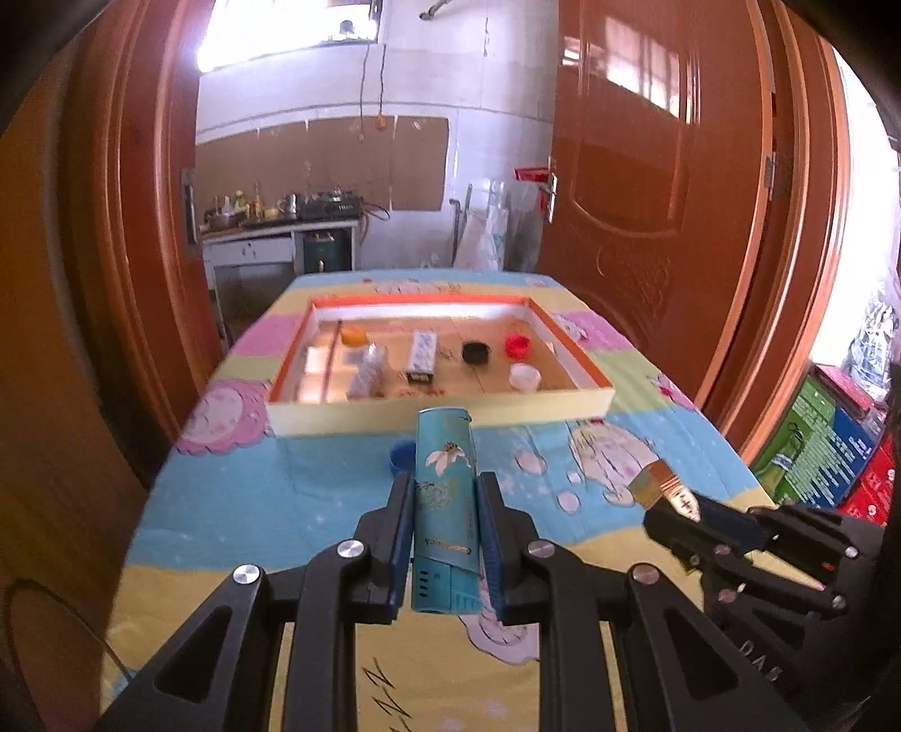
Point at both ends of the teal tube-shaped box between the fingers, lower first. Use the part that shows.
column 445, row 614 and column 442, row 407
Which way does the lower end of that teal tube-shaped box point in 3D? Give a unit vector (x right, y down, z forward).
x=0.03, y=0.68, z=-0.73
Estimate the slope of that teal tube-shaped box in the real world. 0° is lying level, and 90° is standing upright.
12 deg
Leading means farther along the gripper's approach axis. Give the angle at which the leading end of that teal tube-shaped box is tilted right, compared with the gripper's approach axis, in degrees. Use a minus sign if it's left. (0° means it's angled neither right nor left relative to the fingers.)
-1
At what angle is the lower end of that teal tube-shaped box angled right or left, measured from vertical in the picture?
1 deg right
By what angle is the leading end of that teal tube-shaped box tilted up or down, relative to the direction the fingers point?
32 deg up
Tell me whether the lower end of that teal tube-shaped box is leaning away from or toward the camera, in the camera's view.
toward
